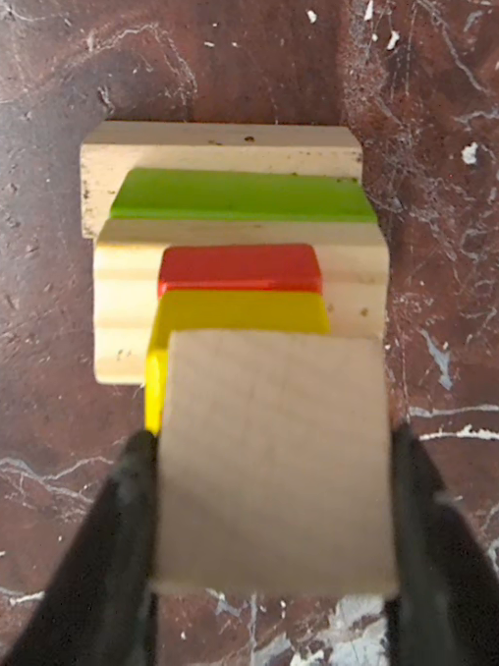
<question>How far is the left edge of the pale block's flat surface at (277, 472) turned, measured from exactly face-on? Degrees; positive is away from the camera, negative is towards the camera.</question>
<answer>-2</answer>
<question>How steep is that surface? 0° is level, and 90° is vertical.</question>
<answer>42 deg</answer>
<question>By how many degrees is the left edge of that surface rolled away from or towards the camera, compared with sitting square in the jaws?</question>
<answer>0 deg</answer>
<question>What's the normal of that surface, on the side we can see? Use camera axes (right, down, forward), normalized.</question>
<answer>x=-0.01, y=-0.21, z=-0.98</answer>
